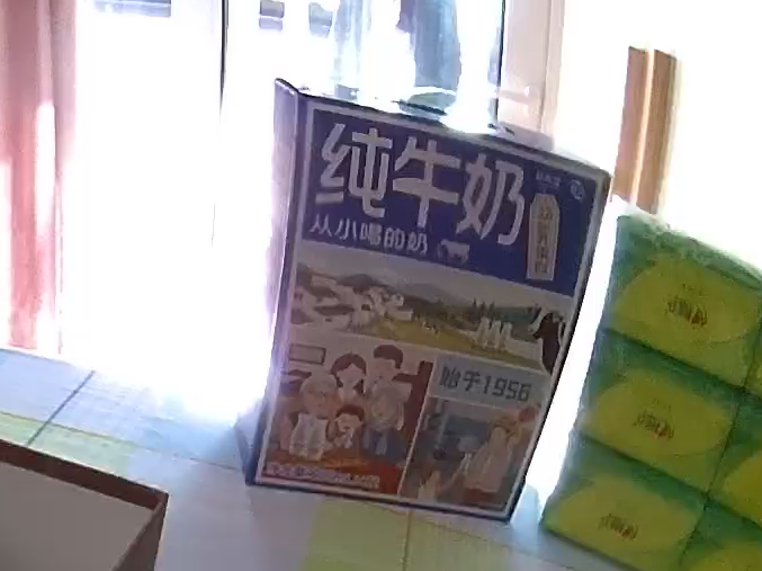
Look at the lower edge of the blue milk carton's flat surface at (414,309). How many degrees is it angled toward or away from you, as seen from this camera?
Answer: 23° away
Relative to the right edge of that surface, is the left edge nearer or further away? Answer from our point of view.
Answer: nearer
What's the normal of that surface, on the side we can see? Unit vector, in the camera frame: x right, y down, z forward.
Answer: x=0.25, y=0.34, z=-0.91
